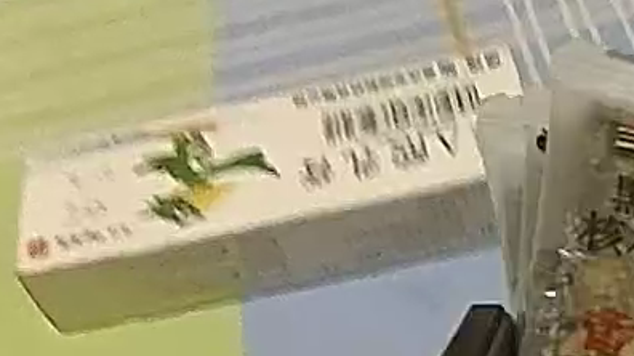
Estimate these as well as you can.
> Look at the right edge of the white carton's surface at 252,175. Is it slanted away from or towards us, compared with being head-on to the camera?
towards us
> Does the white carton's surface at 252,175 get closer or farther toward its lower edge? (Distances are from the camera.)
closer
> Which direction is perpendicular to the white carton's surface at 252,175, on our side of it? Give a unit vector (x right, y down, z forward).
x=-0.21, y=-0.60, z=-0.77
